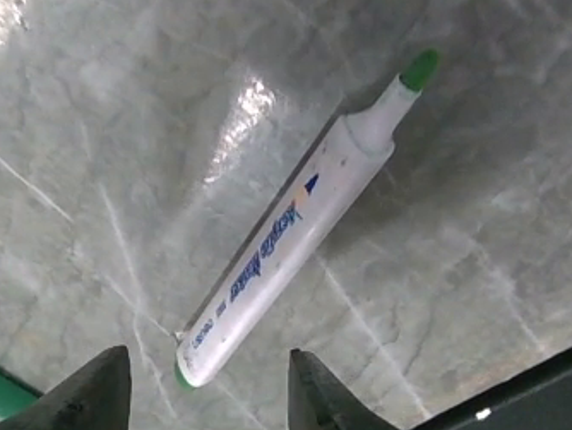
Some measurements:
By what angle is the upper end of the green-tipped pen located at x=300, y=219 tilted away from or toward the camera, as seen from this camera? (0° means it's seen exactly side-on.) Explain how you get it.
Ends: upper x=432, y=50; lower x=178, y=376
Axis, lower to upper (right, down, forward): x=0.51, y=-0.67, z=-0.53
Result: toward the camera by 35 deg

